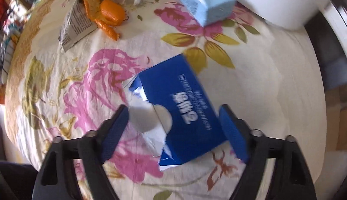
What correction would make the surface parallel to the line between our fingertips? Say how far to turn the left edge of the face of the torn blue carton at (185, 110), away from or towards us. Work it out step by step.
Normal (right, down, forward): x=0.05, y=-0.14, z=-0.99
Line between the fingertips: x=1.00, y=0.00, z=0.00
Result: Turn it away from us by 3 degrees
